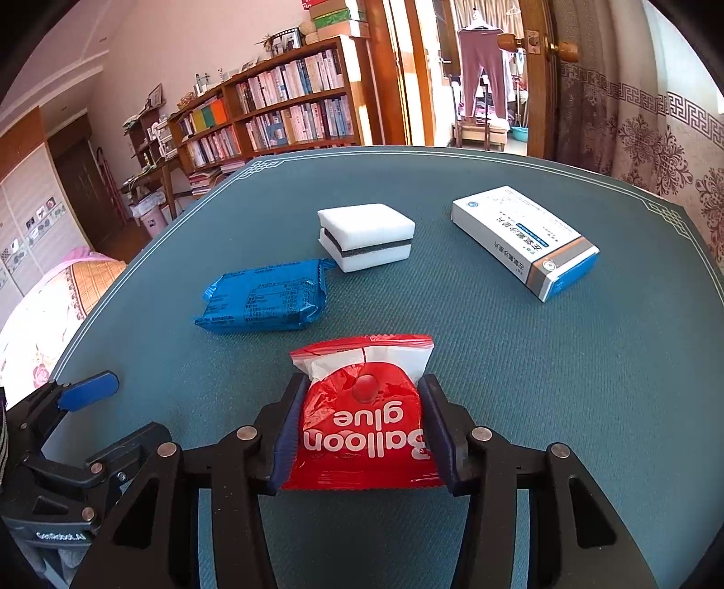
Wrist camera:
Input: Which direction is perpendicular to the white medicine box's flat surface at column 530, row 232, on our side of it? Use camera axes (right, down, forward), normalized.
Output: x=-0.19, y=-0.67, z=-0.72
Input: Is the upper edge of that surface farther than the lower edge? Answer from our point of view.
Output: yep
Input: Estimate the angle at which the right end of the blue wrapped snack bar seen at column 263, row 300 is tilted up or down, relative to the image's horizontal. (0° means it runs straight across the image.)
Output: 13 degrees up
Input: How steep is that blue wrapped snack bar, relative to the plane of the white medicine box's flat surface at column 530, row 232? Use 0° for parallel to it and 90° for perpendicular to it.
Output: 1 degree
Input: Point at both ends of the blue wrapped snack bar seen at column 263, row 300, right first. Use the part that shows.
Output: column 334, row 284 and column 193, row 316
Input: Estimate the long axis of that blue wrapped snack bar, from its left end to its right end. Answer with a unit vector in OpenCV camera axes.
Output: x=0.98, y=-0.19, z=-0.06
